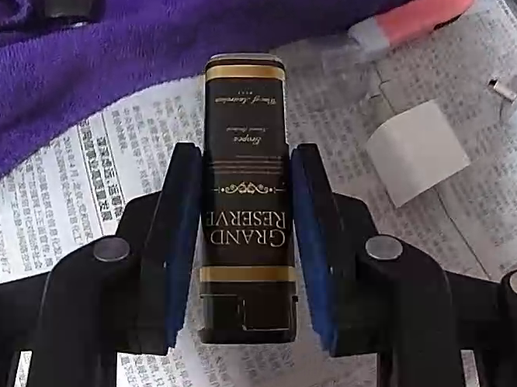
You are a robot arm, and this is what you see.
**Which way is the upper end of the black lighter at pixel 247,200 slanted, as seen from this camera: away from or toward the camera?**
away

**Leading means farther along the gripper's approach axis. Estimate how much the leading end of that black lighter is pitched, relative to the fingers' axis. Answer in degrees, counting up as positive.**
43

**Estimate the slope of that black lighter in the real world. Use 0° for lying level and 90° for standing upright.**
3 degrees

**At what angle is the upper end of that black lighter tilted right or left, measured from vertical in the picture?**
1 degree left

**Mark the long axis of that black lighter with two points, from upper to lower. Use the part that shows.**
245,54 and 250,344

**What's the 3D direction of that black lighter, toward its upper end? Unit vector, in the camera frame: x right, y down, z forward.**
x=-0.02, y=-0.98, z=0.21

